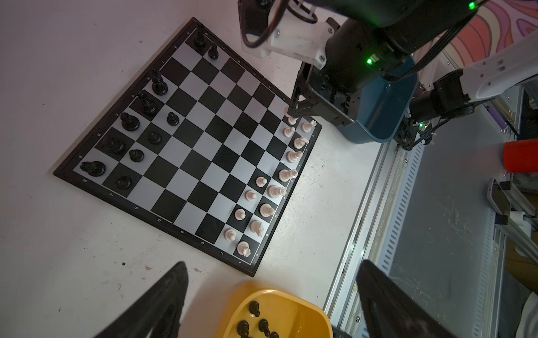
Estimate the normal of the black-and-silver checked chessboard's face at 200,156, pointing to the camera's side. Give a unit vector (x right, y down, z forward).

[0.36, -0.11, -0.93]

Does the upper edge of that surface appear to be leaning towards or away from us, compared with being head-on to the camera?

Away from us

